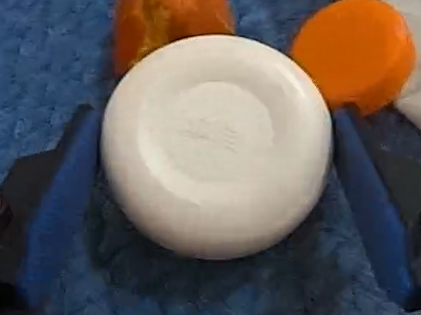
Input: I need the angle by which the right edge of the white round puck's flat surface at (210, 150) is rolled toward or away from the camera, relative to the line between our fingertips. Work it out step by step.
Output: Normal (right, down, forward): (0.05, -0.30, -0.95)
Line between the fingertips: (1.00, 0.00, 0.00)
Result: away by 3°
